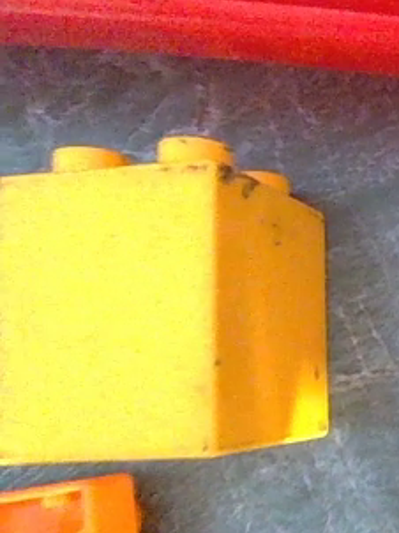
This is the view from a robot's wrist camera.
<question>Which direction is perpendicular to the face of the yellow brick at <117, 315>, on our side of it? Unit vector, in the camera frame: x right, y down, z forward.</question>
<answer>[-0.56, -0.15, -0.82]</answer>
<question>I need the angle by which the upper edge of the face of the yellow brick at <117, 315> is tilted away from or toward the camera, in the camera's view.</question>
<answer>6 degrees away</answer>
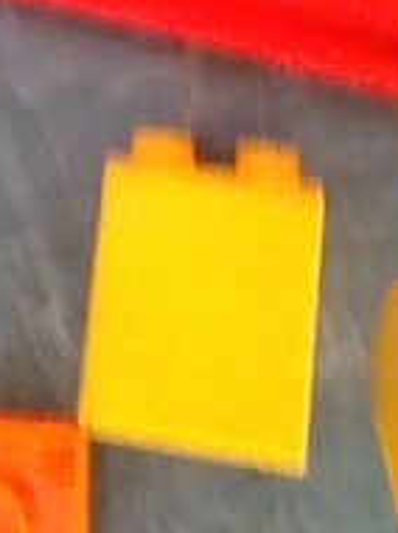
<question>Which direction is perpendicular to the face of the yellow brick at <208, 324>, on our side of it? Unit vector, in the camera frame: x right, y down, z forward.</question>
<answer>[-0.02, 0.08, -1.00]</answer>
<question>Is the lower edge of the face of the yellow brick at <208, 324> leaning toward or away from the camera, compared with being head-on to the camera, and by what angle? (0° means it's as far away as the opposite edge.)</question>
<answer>7 degrees away</answer>
